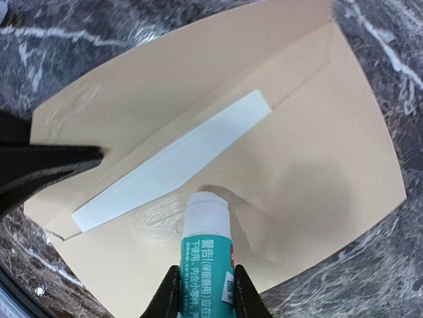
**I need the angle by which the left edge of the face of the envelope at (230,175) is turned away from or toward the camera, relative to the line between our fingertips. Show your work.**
Normal (right, down, forward): [-0.06, 0.18, -0.98]
Line between the fingertips: [1.00, -0.01, 0.02]
Result: Away by 5 degrees

